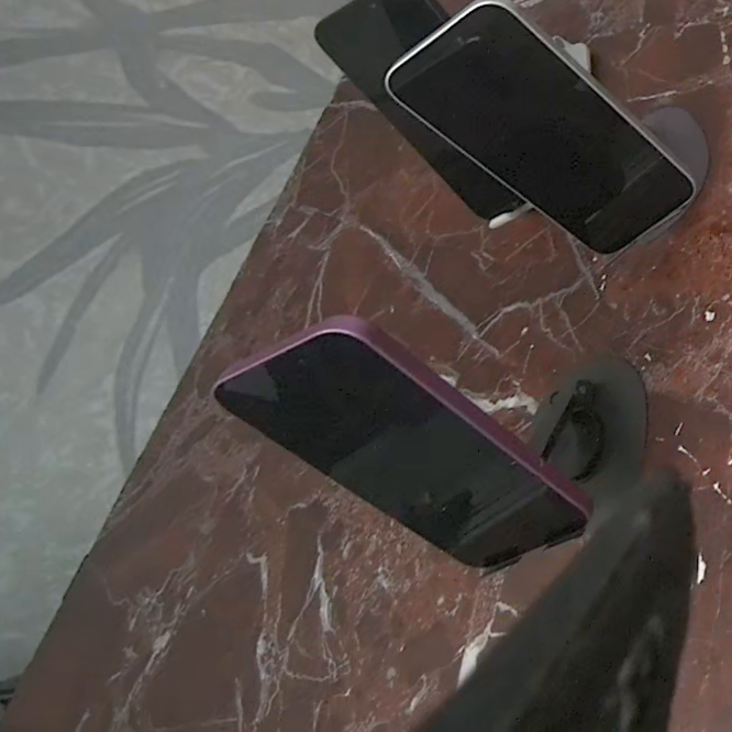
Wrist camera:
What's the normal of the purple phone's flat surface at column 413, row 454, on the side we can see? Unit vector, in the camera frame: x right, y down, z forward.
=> (-0.37, 0.73, -0.57)
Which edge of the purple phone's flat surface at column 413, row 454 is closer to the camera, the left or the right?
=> Right.
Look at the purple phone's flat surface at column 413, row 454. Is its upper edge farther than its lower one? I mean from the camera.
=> No.
